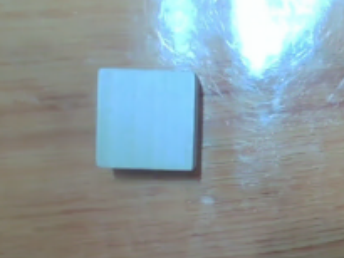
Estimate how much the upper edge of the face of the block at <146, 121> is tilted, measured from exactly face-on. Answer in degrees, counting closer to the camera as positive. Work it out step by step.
Normal (right, down, forward): (-0.14, 0.01, -0.99)
Result: 0
